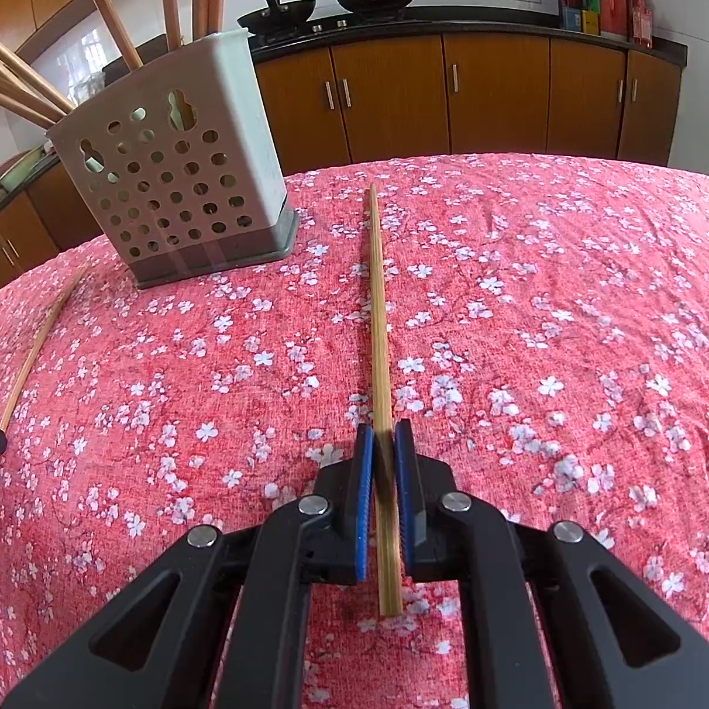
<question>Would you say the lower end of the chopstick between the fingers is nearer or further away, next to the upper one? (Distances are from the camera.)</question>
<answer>Nearer</answer>
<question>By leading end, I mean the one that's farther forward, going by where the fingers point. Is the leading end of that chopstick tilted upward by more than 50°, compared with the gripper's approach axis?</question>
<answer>No</answer>
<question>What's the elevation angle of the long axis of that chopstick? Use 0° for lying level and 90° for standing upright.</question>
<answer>1°</answer>
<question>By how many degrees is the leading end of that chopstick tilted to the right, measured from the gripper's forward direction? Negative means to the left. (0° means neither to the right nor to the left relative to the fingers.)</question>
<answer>-3</answer>
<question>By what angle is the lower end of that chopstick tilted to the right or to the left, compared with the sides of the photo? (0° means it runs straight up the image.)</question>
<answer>To the right by 2°</answer>
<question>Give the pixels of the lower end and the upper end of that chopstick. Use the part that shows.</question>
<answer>column 392, row 616 and column 373, row 182</answer>
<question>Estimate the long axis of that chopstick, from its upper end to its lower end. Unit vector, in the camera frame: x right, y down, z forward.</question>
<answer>[-0.01, 0.79, -0.61]</answer>
